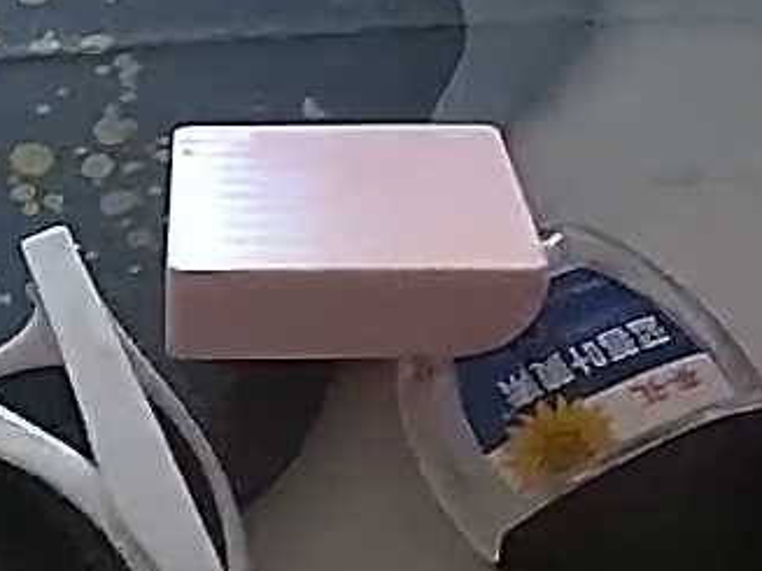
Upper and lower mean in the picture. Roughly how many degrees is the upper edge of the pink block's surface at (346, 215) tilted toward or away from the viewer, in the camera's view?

away from the viewer by 57 deg

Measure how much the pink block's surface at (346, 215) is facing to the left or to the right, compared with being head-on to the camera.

to the right by 1 deg

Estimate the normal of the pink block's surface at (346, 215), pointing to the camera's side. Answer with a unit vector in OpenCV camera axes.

[0.03, -0.82, -0.57]

